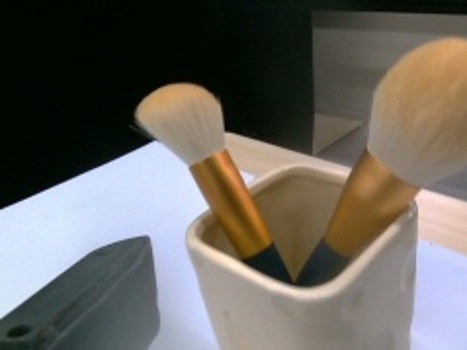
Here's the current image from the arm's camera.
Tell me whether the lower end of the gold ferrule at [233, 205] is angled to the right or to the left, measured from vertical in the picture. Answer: to the right
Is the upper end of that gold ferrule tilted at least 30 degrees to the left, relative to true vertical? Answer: no
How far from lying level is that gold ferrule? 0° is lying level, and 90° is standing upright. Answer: 69 degrees
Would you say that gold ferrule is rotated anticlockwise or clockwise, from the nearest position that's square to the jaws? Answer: anticlockwise
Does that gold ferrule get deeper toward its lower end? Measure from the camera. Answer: yes
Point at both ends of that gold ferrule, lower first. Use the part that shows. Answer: [258, 252] and [208, 157]
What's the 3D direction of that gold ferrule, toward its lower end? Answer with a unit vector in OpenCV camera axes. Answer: x=0.44, y=0.88, z=0.17
